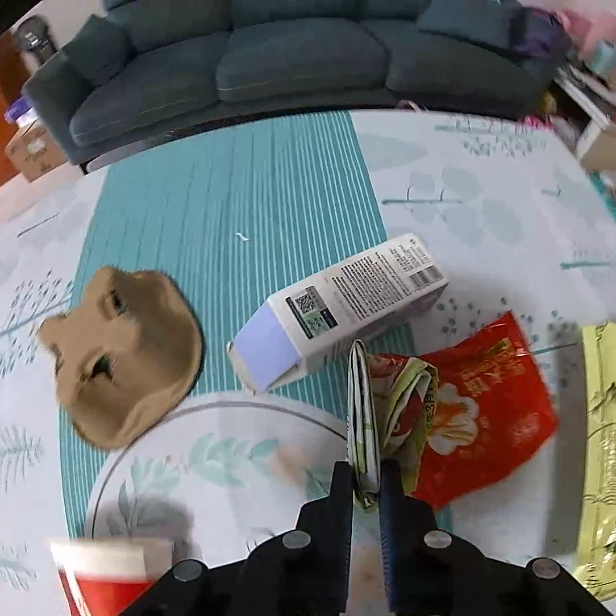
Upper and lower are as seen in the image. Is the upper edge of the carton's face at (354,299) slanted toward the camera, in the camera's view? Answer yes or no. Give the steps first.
Normal (right, down, forward): [-0.02, -0.46, -0.89]
Result: no

